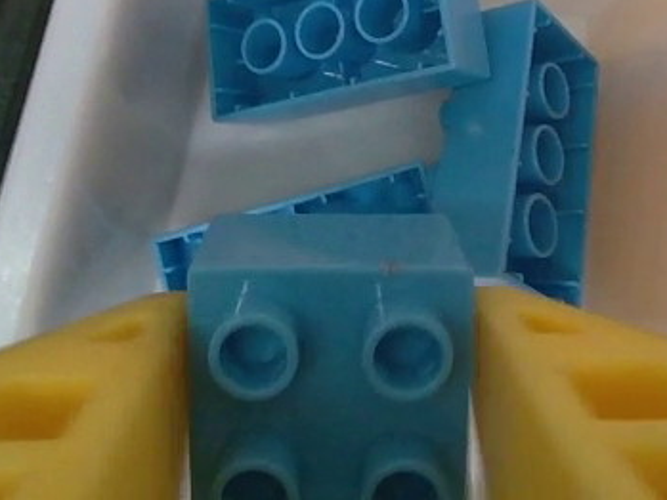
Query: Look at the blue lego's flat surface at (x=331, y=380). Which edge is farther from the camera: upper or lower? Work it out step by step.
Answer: Normal (right, down, forward): [0.02, 0.32, -0.95]
Result: The lower edge
